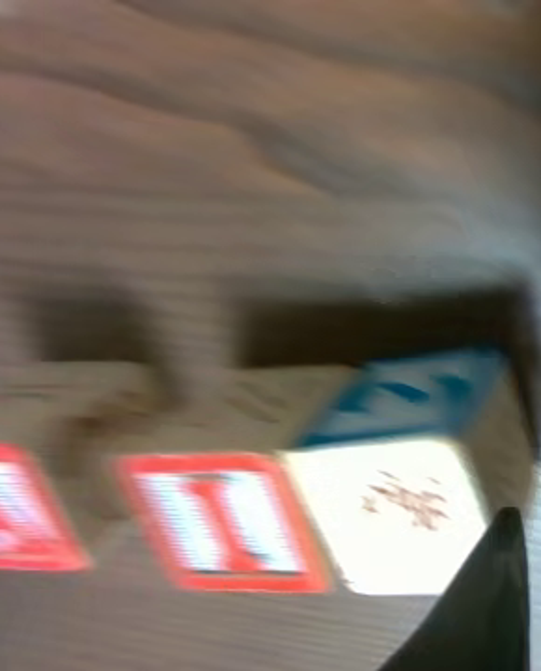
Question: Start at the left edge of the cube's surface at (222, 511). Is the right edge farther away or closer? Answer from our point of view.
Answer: Closer

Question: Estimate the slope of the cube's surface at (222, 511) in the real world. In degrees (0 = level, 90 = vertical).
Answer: 2°

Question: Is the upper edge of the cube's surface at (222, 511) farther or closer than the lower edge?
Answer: Closer

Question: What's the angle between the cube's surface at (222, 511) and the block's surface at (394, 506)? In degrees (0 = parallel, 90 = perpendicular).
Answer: 3°

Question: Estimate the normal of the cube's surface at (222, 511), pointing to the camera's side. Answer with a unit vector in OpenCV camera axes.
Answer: [-0.53, 0.38, -0.76]

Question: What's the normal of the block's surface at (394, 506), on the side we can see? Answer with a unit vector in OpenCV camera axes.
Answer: [-0.49, 0.40, -0.78]

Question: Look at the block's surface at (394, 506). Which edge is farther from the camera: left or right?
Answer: The left edge

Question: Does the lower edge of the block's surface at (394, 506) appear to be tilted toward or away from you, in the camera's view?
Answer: Away from me

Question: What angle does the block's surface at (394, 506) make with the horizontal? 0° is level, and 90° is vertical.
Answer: 3°

